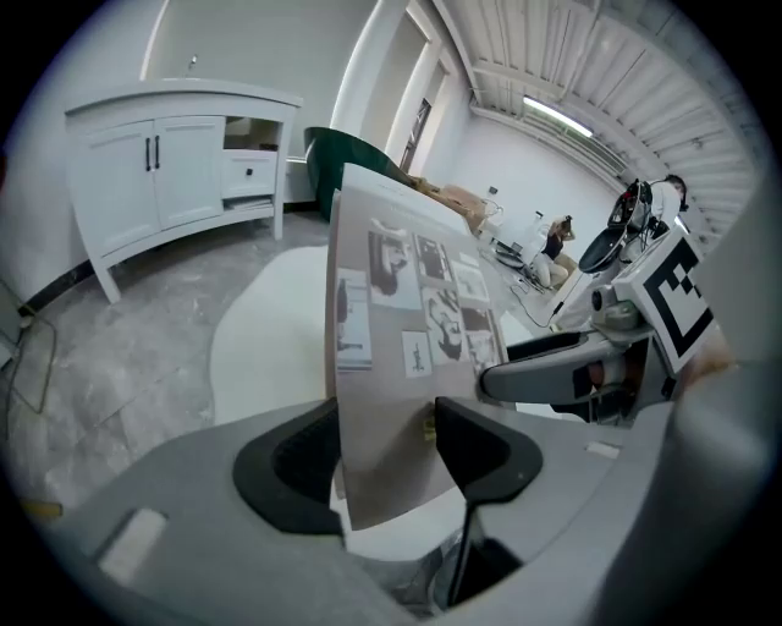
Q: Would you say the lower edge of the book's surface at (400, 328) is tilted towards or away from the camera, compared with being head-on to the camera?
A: towards the camera
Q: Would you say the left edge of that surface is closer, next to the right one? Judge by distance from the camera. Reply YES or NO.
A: YES
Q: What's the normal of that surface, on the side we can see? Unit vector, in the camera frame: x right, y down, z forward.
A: (0.47, -0.30, -0.83)
